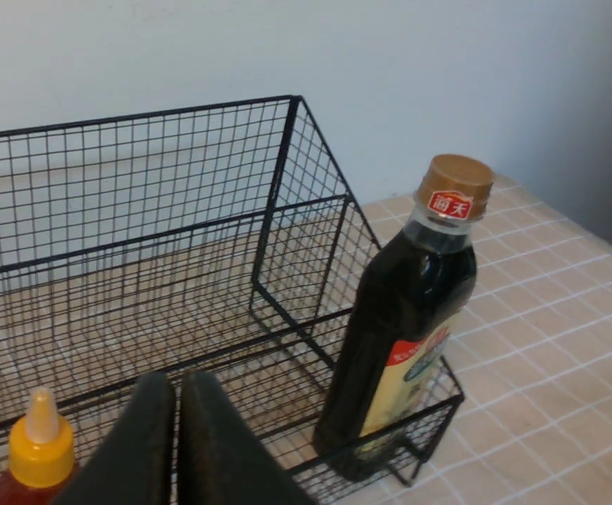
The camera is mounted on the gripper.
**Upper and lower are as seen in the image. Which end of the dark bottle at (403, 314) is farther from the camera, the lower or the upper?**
lower

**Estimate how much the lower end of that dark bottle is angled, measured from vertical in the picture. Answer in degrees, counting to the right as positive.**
-25

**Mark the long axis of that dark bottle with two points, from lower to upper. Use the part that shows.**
(335, 462) and (474, 159)

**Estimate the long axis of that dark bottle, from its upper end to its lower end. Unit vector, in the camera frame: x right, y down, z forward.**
[-0.25, 0.80, 0.54]

